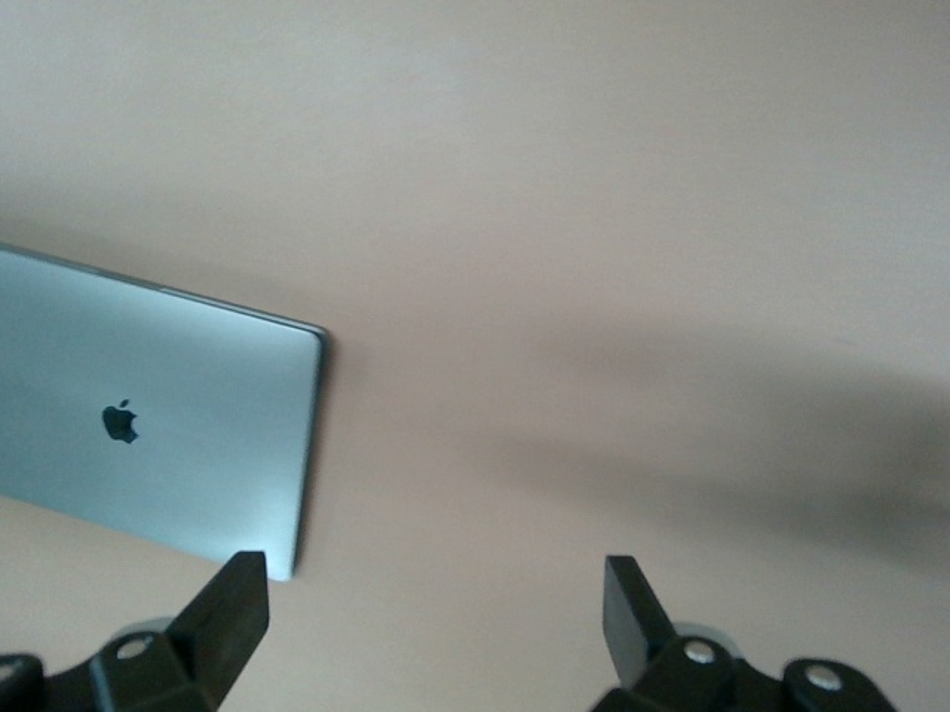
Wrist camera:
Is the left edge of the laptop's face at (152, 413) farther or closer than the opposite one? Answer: farther
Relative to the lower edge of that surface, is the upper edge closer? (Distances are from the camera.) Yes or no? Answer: yes
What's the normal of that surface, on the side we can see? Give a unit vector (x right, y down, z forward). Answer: [-0.16, 0.23, -0.96]
